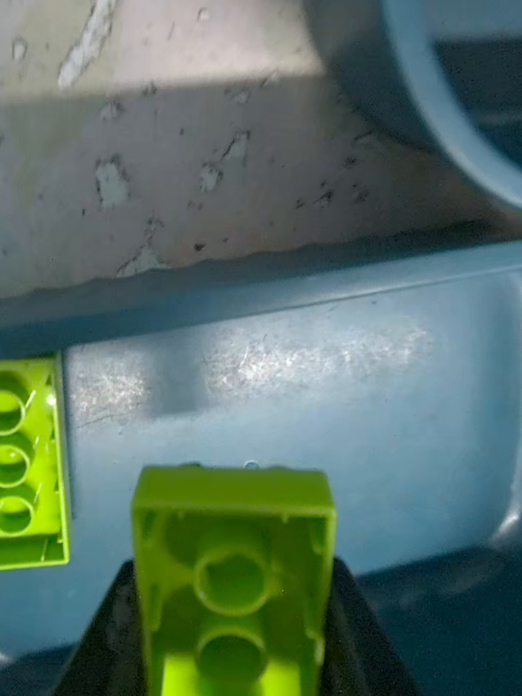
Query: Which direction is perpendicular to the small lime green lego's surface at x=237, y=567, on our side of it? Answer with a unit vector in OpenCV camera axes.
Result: [0.14, 0.17, -0.98]
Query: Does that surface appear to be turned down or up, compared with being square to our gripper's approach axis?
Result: Up.
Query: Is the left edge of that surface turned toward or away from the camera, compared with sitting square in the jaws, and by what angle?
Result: Toward the camera by 4°.
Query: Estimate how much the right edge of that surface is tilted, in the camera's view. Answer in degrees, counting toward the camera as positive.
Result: -6
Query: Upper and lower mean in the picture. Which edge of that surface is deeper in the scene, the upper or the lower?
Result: The lower edge.
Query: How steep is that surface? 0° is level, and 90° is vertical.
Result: 14°.
